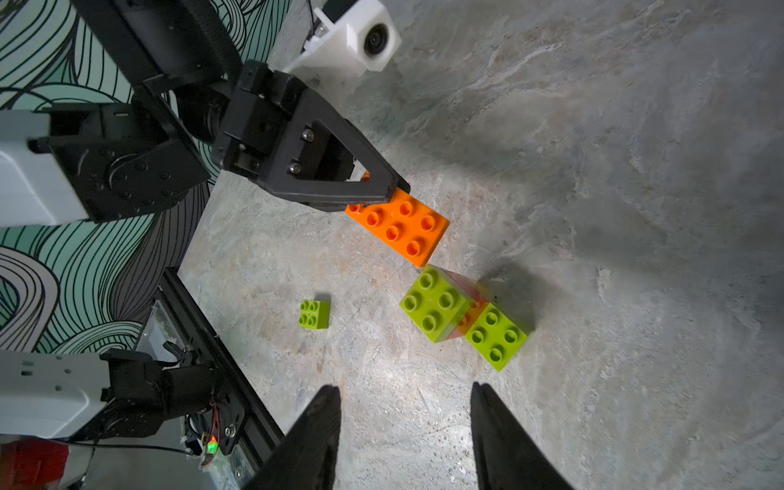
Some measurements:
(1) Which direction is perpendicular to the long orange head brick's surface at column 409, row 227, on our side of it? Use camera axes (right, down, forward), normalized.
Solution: x=-0.30, y=-0.06, z=-0.95
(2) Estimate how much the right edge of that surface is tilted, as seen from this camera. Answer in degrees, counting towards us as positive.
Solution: 14
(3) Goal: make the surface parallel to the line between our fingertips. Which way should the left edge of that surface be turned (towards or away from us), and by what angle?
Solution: turn it towards us by 16 degrees
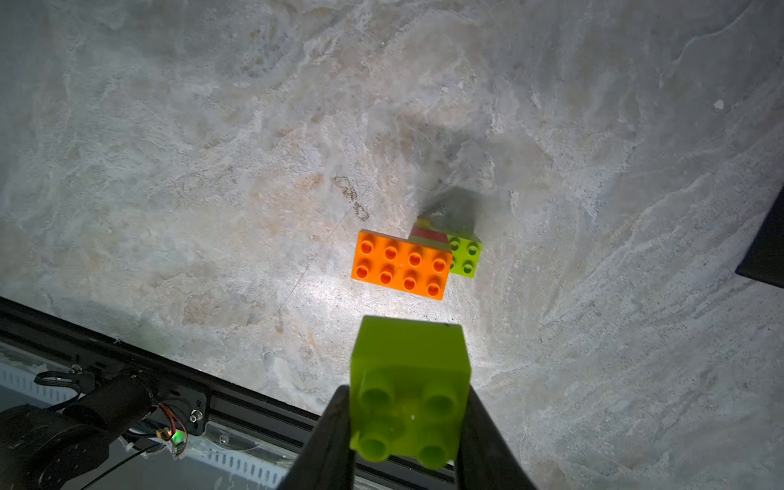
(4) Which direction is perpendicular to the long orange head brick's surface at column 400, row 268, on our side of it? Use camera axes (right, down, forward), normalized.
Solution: x=-0.01, y=0.25, z=-0.97
